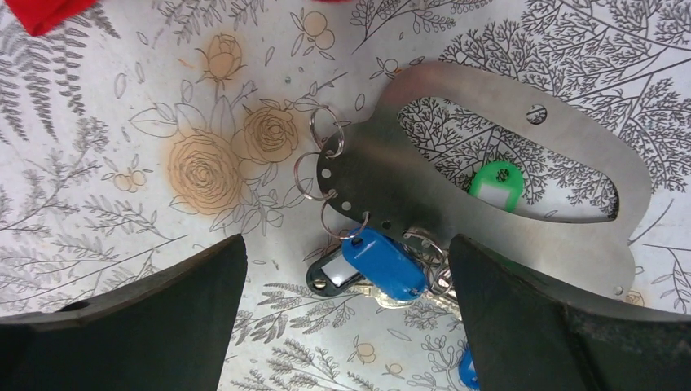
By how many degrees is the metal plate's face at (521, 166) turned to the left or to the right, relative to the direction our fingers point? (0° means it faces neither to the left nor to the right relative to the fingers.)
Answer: 7 degrees to the left
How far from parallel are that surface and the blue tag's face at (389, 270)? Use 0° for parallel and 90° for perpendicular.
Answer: 7 degrees
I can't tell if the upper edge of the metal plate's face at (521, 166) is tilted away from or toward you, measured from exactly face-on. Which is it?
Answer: toward me
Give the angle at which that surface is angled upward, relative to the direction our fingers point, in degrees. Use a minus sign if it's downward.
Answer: 34
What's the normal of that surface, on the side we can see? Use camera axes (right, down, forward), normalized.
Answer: (-0.11, 0.26, -0.96)
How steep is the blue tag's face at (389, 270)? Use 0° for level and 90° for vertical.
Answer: 7 degrees
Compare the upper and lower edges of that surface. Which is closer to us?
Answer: the upper edge
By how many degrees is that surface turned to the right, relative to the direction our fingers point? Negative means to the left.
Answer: -3
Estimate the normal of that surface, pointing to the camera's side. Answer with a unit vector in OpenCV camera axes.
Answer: (-0.06, 0.36, -0.93)
